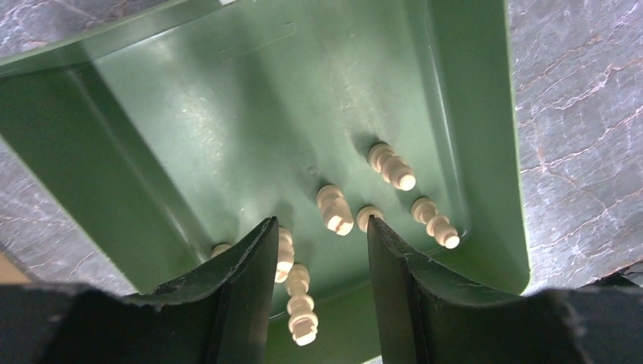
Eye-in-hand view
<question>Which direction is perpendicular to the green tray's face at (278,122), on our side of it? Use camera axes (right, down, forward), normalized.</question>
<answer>[0.17, 0.39, -0.91]</answer>
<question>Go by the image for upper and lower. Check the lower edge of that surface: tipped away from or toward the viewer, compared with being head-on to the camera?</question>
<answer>Away from the viewer</answer>
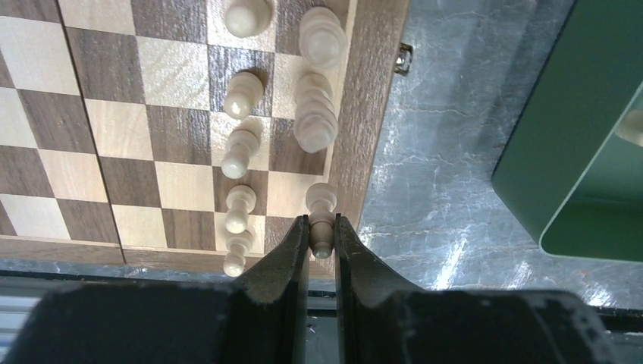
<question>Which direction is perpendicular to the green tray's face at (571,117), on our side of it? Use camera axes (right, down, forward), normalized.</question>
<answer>[-0.99, -0.14, -0.06]</answer>
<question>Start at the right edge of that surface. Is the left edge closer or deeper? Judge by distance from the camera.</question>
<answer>Deeper</answer>
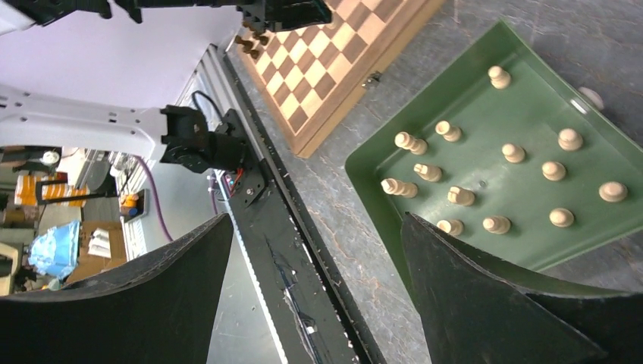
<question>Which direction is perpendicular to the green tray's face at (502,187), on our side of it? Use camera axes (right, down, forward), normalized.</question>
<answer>[-0.66, -0.12, -0.74]</answer>
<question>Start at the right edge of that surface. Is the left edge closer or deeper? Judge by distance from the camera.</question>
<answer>Deeper</answer>
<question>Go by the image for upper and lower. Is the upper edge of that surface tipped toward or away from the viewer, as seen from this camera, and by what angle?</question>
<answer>Away from the viewer by 6°</answer>
